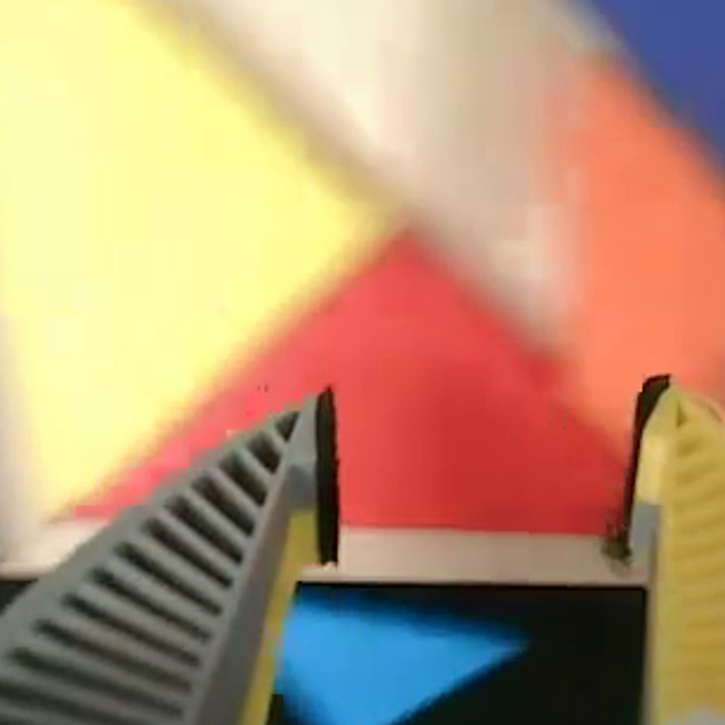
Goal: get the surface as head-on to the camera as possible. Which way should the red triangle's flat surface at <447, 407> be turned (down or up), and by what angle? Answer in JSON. {"turn": "up", "degrees": 31}
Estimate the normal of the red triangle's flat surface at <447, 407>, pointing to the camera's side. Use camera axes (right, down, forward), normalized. [-0.03, 0.48, -0.88]
